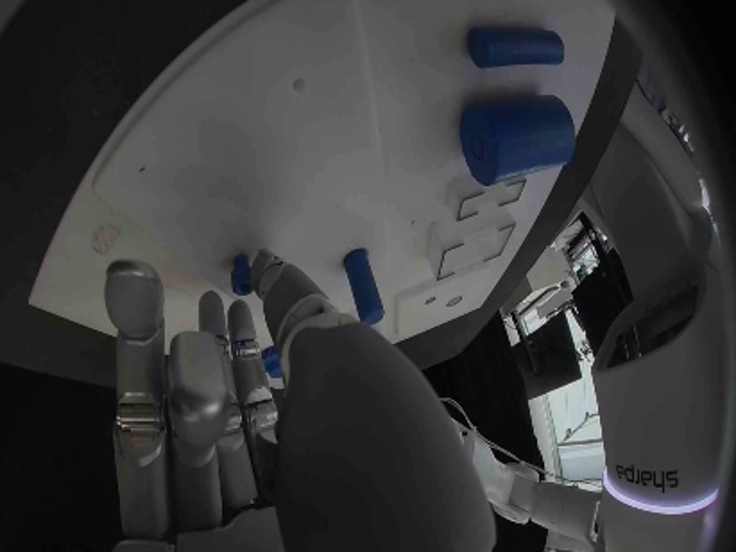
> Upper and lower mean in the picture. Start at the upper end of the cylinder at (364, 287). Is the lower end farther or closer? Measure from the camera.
closer
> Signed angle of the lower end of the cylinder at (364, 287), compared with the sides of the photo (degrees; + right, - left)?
19
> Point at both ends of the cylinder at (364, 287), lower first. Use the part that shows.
(376, 323) and (351, 252)
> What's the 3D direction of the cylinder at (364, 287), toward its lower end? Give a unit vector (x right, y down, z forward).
[0.38, 0.84, -0.39]
